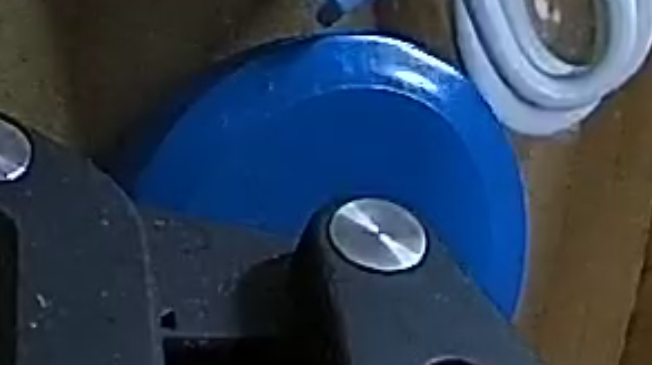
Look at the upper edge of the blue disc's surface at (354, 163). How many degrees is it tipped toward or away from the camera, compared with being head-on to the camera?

Toward the camera by 6°.

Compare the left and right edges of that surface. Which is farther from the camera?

The right edge.

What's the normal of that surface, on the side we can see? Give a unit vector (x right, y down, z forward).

(0.46, 0.11, -0.88)

